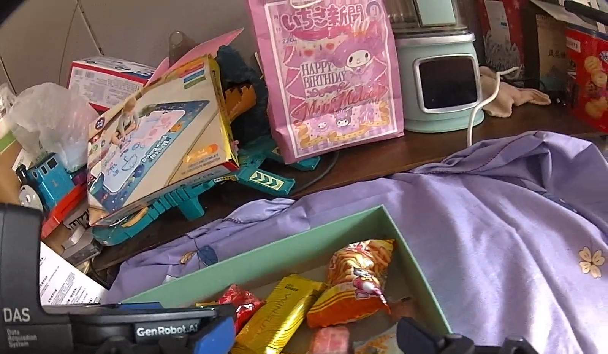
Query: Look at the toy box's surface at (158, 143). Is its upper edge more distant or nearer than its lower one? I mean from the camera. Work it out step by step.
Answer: Normal (right, down, forward): (-0.11, -0.26, -0.96)
Result: More distant
